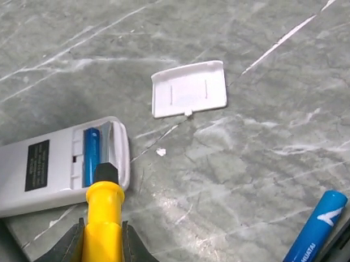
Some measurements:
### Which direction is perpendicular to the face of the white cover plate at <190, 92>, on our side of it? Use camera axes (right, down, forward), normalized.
x=-0.20, y=-0.58, z=-0.79

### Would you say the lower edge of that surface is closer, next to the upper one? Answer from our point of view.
Yes

